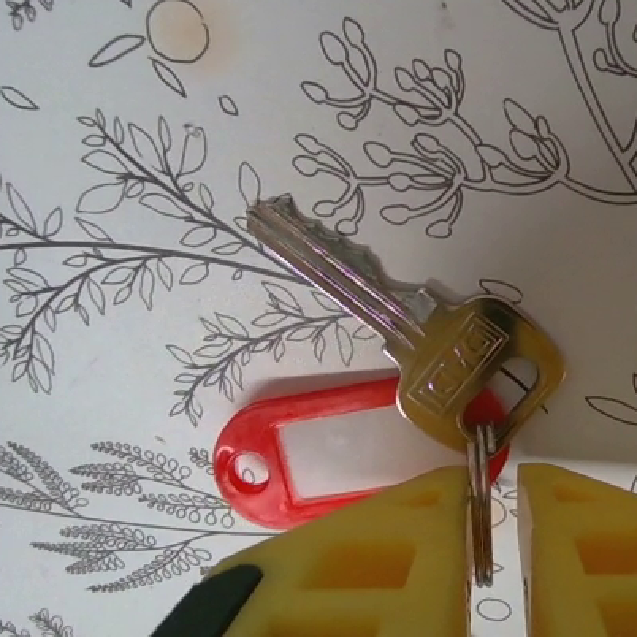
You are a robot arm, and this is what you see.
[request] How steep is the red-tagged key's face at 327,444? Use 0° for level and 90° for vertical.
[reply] 3°
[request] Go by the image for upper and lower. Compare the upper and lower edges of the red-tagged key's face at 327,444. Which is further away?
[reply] lower
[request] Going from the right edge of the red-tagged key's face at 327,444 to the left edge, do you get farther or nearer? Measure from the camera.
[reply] farther
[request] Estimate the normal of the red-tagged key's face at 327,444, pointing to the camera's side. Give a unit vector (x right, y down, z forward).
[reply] [-0.28, 0.44, -0.86]
